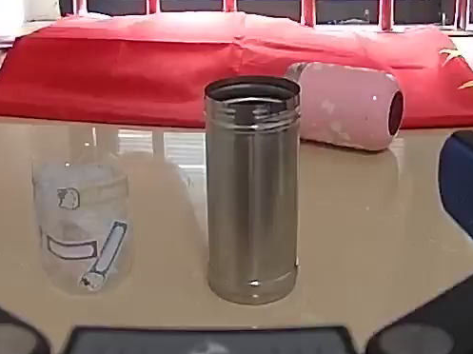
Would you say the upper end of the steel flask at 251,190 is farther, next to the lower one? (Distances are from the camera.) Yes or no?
No.
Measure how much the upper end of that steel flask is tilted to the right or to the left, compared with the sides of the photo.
1° left.
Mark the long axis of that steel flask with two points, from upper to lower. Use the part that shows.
249,75 and 253,304
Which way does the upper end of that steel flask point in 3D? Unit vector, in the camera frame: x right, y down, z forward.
x=-0.02, y=-0.91, z=-0.40
